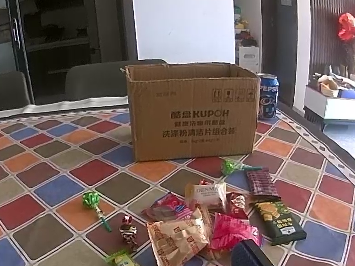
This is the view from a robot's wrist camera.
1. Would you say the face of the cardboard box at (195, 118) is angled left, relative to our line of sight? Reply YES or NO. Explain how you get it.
Normal (right, down, forward): [0.16, 0.43, -0.89]
Result: NO
